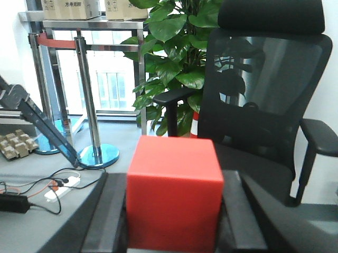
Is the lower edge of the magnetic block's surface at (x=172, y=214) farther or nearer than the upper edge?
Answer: Farther
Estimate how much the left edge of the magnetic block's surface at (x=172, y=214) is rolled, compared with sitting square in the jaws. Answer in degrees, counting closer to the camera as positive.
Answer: -2
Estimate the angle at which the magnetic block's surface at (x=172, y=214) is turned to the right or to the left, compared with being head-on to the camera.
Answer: 0°
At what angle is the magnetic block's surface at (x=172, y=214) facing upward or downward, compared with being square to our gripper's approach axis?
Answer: 1° down
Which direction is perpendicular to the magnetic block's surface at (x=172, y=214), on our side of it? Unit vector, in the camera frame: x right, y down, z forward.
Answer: x=-0.02, y=0.42, z=-0.91
